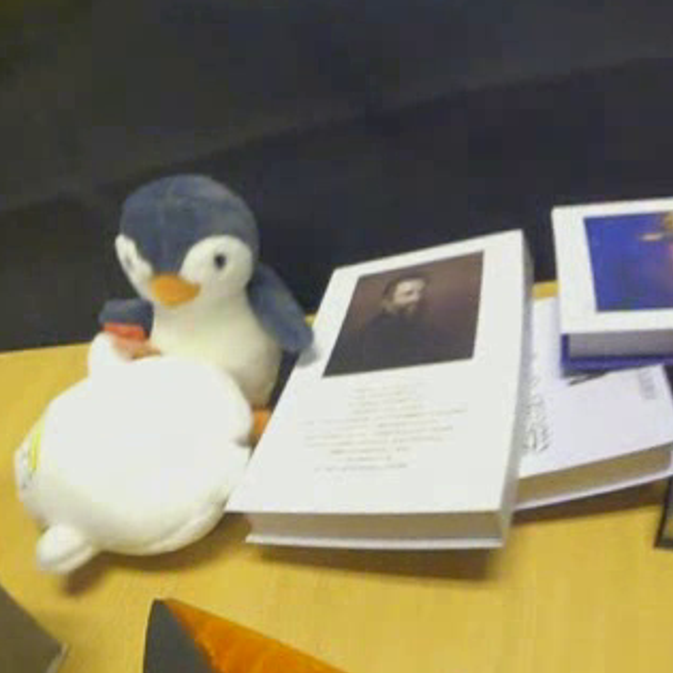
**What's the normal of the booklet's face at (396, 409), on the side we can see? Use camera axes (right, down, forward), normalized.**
(-0.33, -0.78, -0.54)

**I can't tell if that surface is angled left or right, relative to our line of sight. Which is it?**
left

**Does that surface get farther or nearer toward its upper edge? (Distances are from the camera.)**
farther

